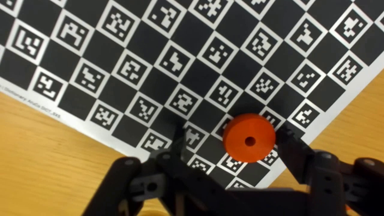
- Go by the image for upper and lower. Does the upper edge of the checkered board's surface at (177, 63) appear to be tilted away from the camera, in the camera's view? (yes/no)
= No.
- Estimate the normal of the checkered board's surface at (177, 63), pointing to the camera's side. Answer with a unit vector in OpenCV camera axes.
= [0.03, 0.36, -0.93]
